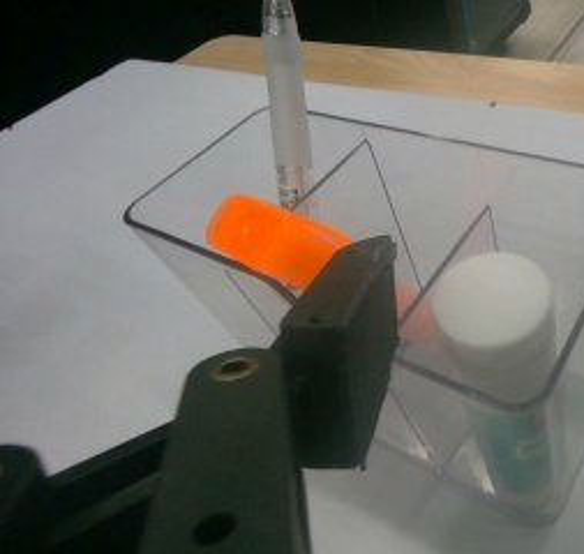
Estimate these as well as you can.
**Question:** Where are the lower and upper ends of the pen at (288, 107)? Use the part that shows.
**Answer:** (297, 204) and (277, 0)

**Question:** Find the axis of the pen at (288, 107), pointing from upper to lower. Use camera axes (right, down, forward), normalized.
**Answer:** [0.10, 0.90, 0.42]

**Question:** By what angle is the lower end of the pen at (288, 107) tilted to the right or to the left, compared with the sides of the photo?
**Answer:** right by 6 degrees

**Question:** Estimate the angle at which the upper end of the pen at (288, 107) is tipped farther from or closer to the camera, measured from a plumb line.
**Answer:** farther by 17 degrees

